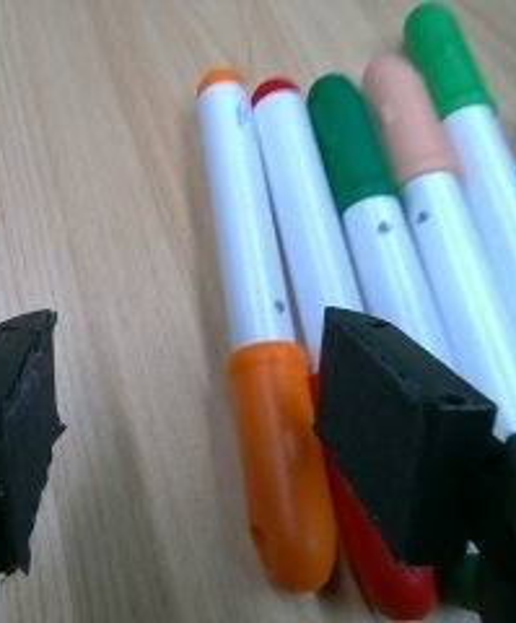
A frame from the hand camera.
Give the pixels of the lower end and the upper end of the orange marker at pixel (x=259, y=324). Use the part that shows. (x=304, y=591) and (x=215, y=71)
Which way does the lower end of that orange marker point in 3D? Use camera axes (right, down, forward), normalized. [0.15, 0.88, -0.45]
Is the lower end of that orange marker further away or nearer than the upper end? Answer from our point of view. Nearer.
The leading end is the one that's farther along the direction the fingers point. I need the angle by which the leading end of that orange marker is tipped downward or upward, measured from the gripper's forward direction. Up by 44°.
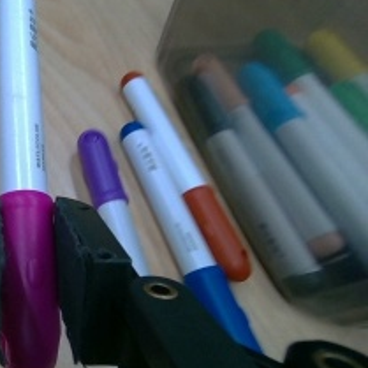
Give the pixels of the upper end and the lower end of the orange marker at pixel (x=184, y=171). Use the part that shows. (x=129, y=72) and (x=244, y=279)
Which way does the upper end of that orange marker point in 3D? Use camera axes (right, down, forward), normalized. [-0.41, -0.82, 0.41]
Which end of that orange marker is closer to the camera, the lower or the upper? Lower.
